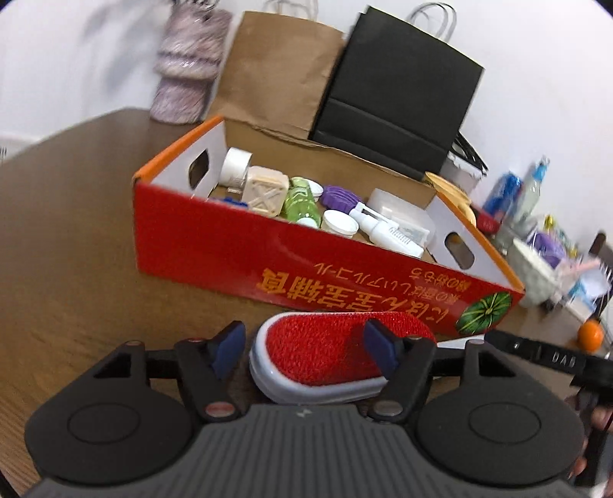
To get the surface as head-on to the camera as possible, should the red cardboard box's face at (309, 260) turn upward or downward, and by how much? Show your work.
Normal (right, down, forward): [0.04, 0.61, -0.79]
Result: Turn it 40 degrees up.

